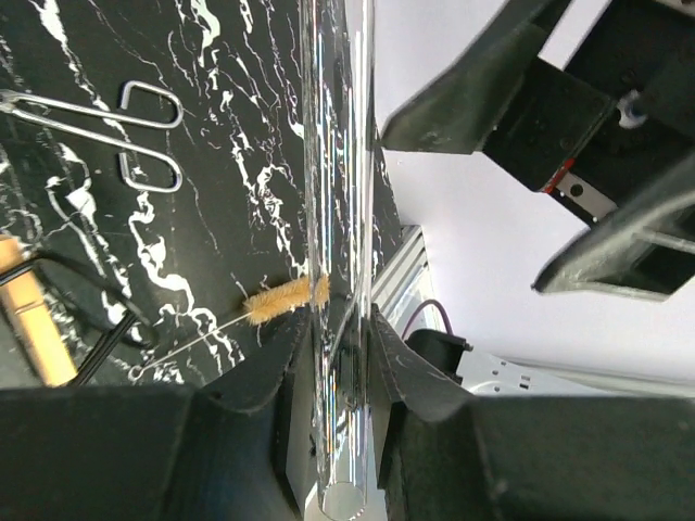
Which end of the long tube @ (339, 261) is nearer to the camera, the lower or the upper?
Upper.
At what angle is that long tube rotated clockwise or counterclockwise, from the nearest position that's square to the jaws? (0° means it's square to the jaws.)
Counterclockwise by 2°.
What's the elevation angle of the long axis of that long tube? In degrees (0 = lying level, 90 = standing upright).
5°.
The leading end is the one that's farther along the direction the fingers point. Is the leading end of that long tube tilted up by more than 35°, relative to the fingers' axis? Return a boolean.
True
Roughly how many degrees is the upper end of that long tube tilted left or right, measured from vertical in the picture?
Left by 1°.
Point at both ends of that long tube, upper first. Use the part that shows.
(333, 0) and (346, 520)
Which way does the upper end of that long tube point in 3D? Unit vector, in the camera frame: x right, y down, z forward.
[-0.02, -0.98, -0.22]
